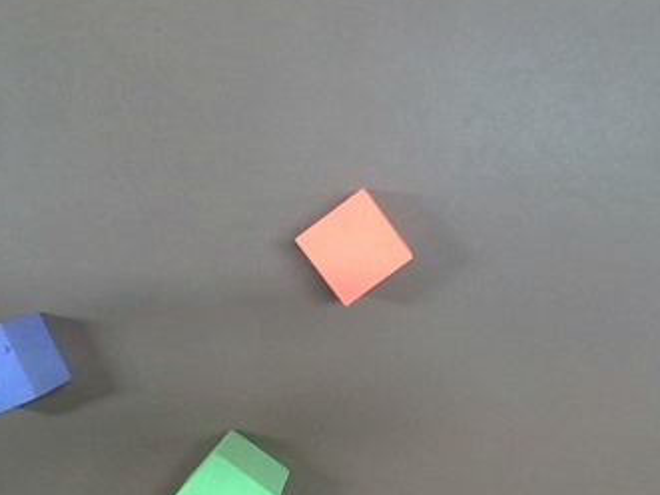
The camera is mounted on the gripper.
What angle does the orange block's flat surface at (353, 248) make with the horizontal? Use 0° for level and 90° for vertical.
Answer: 0 degrees
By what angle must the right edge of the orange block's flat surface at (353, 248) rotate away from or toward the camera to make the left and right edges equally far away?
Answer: Turn it 4 degrees away from the camera
